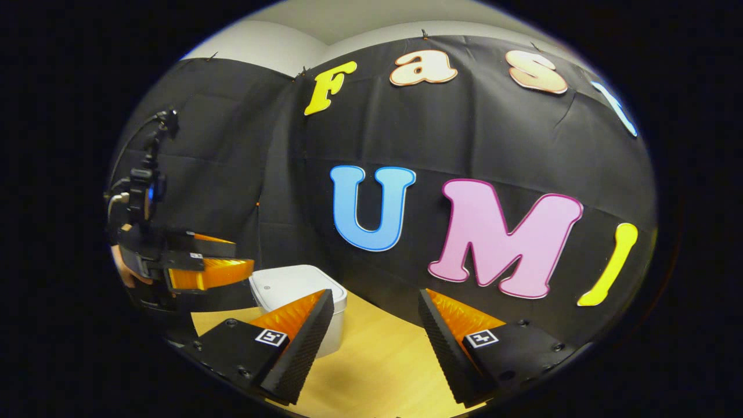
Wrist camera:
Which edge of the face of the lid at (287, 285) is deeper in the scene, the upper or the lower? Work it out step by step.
Normal (right, down, forward): (0.09, -0.99, -0.13)
Result: Upper.
